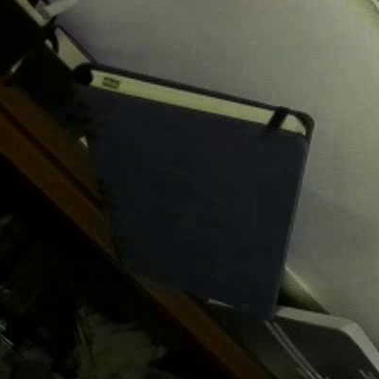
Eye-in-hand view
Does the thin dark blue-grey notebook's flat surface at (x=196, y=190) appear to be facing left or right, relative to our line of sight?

Left.

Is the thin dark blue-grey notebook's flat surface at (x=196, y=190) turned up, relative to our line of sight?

No.

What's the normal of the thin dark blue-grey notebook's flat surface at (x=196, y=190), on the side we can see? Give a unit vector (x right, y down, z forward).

(-0.43, 0.69, -0.57)

